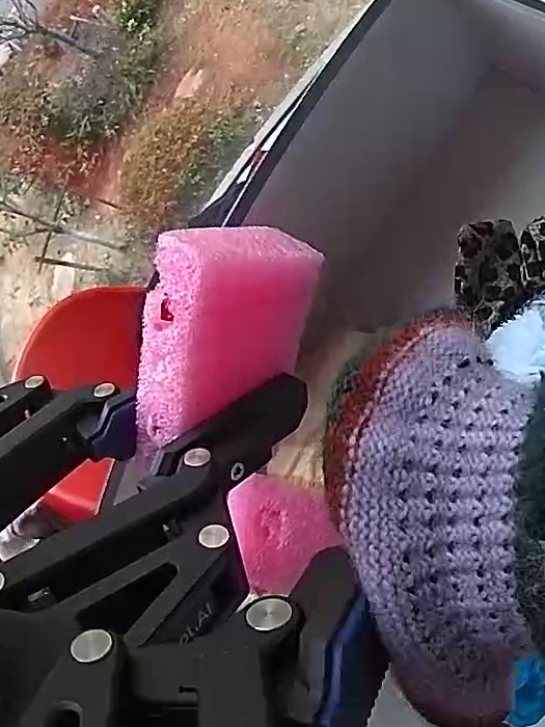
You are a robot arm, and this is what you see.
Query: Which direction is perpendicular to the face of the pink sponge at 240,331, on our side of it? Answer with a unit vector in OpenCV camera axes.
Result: (0.58, 0.40, -0.71)
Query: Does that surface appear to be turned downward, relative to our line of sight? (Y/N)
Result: Y
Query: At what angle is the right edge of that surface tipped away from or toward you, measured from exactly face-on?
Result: away by 35°
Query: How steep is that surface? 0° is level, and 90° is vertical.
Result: 81°
